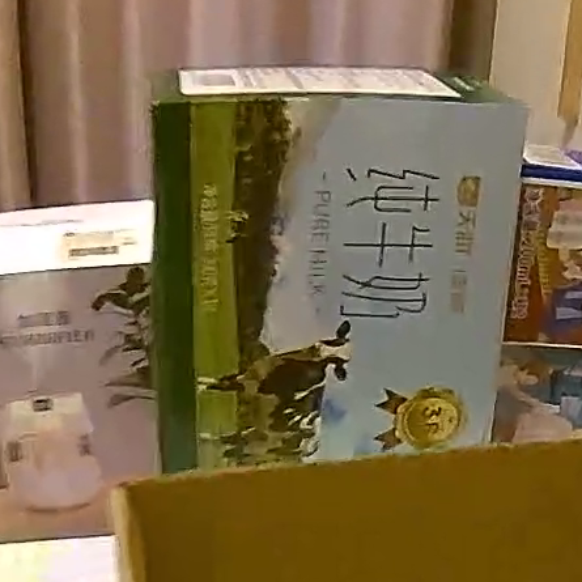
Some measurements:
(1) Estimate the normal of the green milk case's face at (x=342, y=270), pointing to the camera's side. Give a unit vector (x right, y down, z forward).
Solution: [0.13, 0.36, -0.93]
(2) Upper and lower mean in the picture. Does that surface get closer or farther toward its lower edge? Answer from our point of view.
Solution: Farther
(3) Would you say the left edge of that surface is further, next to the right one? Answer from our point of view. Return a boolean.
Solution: False
